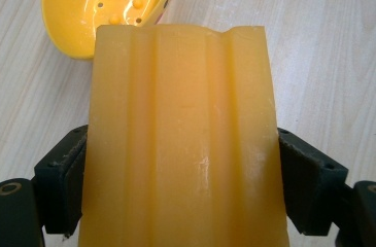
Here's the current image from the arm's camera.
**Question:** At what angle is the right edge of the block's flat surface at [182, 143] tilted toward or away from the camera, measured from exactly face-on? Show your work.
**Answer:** Normal (right, down, forward): x=0.13, y=-0.18, z=-0.97
Result: 6° away

